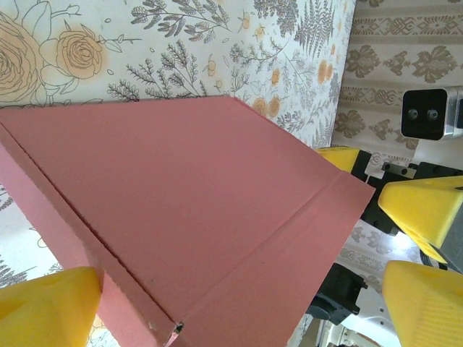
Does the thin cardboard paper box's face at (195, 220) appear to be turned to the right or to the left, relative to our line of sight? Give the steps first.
Normal (right, down, forward): x=0.33, y=-0.79, z=-0.51
Result: Right
